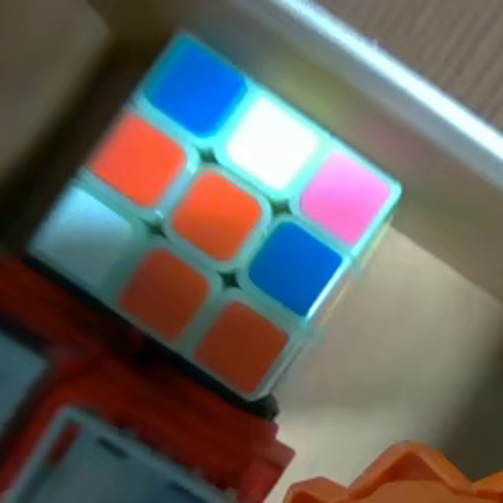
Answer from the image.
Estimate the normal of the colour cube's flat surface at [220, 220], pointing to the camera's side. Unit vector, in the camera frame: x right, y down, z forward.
[-0.15, -0.18, -0.97]
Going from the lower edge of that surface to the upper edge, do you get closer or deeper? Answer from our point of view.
deeper
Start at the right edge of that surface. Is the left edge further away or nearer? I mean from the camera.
further away
